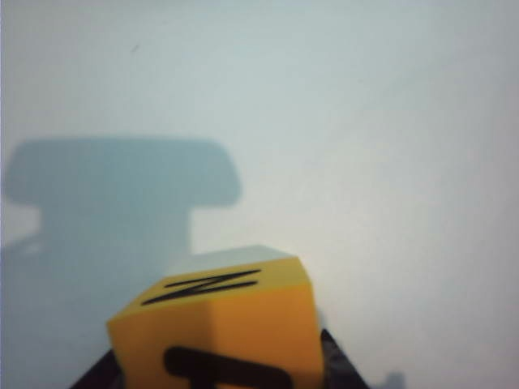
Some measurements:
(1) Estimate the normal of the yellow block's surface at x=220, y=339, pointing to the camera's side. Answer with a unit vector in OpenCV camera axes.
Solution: [-0.01, -0.01, -1.00]
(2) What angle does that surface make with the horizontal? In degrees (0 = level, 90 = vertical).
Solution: 2°
